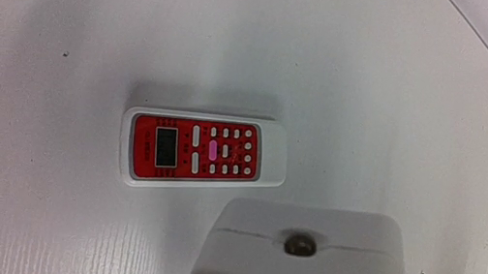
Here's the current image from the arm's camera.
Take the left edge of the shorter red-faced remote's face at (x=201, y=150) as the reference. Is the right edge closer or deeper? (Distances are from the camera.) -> deeper
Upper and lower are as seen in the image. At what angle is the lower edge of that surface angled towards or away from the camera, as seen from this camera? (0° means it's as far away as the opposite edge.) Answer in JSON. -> {"direction": "towards", "degrees": 2}
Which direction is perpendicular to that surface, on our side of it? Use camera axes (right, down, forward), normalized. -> [0.46, -0.07, -0.88]
